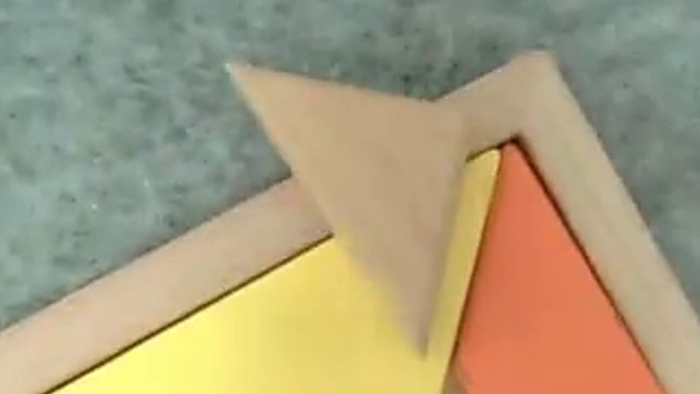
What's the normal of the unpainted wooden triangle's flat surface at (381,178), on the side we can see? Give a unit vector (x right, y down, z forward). [0.32, -0.29, -0.90]
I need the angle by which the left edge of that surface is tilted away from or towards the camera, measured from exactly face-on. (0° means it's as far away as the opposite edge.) Towards by 21°
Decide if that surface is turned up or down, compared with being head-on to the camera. Up
